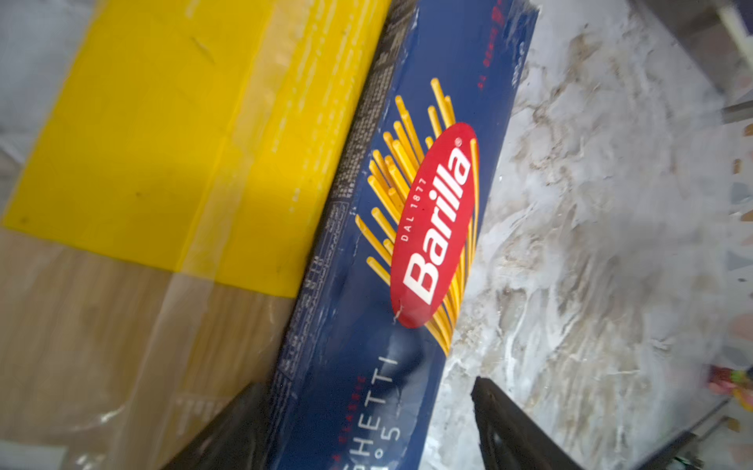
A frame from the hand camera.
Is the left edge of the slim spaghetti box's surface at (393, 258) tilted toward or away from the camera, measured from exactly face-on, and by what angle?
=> 29 deg toward
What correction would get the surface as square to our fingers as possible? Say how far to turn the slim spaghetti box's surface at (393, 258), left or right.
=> Turn it 26 deg left
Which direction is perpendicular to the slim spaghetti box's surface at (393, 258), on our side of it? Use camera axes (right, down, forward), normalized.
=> x=0.42, y=-0.02, z=-0.91
